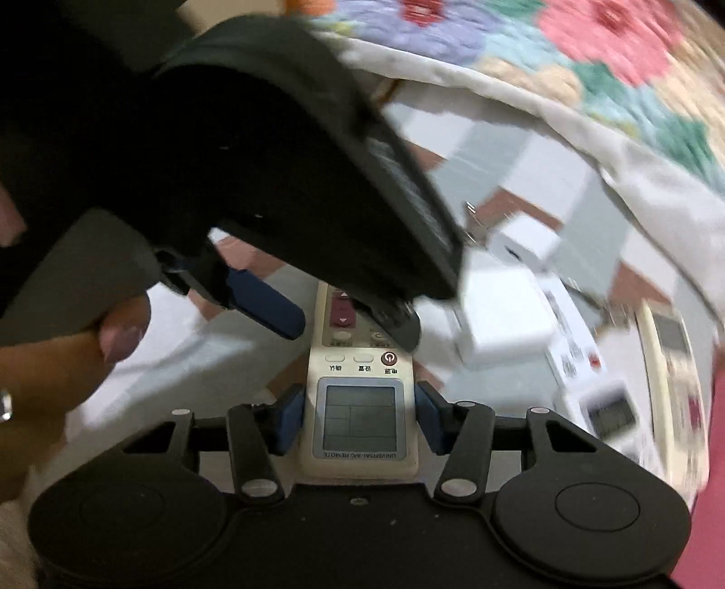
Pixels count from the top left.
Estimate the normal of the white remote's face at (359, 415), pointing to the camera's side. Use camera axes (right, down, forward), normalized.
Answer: (0.00, -0.56, -0.83)
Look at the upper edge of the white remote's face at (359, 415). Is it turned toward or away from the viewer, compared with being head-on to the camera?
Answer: away
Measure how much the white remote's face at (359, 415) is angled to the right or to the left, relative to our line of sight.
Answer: 1 deg left
